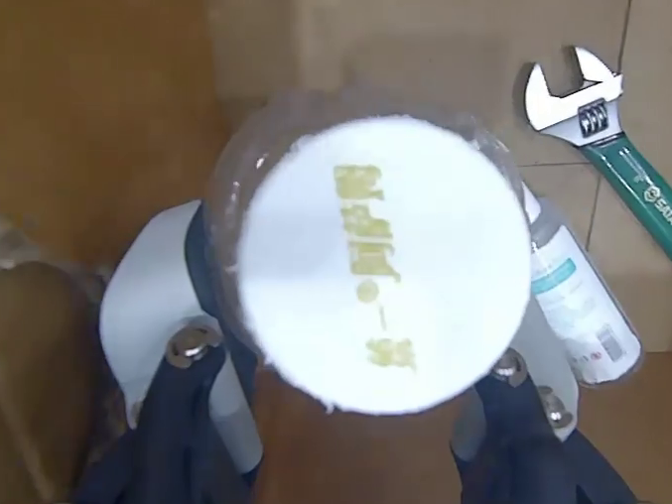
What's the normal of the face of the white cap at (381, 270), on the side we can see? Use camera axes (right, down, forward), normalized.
[0.03, 0.12, -0.99]
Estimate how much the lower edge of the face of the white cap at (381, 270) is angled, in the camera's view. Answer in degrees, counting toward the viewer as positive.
-9
